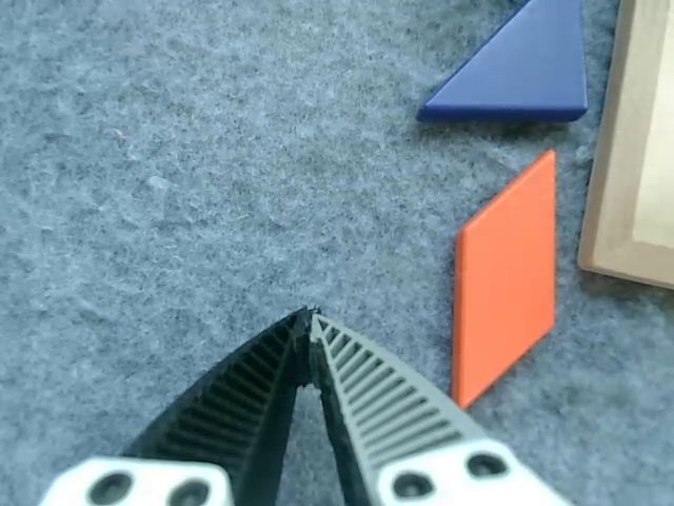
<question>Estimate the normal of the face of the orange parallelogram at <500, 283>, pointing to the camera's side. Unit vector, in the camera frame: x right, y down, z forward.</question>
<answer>(0.03, -0.07, -1.00)</answer>
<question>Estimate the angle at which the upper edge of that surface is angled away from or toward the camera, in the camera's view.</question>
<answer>1° away</answer>
